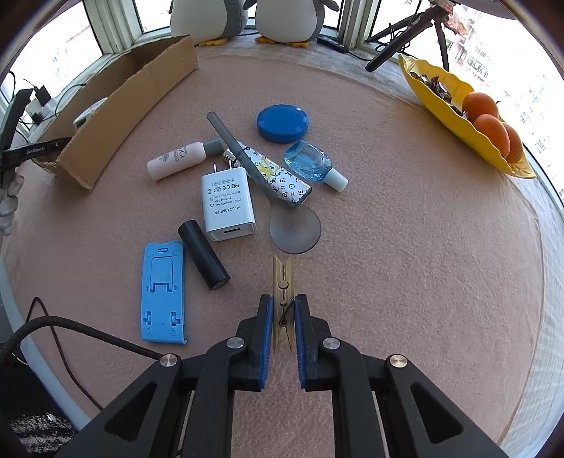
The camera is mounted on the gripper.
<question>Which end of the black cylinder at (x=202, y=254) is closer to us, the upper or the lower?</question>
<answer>the lower end</answer>
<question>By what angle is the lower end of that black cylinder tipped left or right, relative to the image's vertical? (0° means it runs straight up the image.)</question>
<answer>31° right</answer>
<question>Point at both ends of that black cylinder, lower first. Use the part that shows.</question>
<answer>(x=222, y=286) and (x=184, y=222)</answer>
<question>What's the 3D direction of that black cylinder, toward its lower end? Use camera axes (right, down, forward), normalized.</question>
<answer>x=0.59, y=0.77, z=-0.23</answer>
